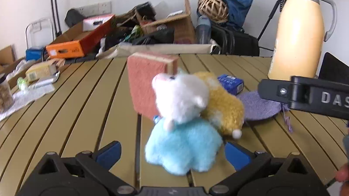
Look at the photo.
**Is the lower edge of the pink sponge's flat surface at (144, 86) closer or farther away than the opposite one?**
farther away

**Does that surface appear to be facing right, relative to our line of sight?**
no

